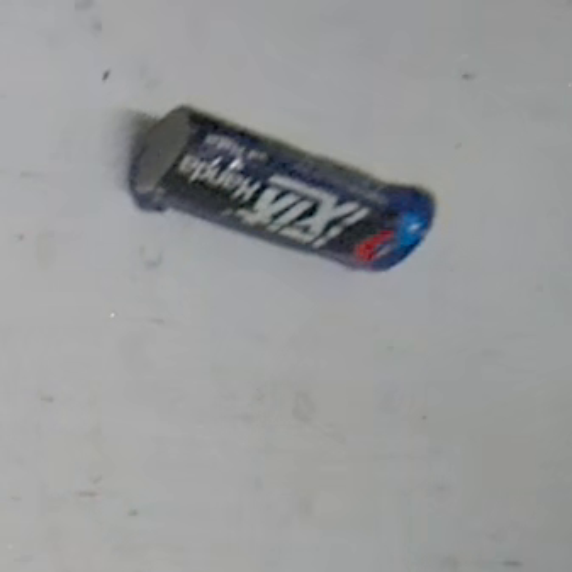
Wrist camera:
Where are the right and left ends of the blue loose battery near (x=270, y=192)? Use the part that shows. (x=423, y=242) and (x=129, y=146)
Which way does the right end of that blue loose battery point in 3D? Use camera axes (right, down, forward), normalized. [0.70, 0.34, 0.63]
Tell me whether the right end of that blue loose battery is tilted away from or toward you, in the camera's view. Away
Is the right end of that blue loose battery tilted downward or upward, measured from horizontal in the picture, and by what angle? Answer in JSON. {"direction": "down", "degrees": 18}
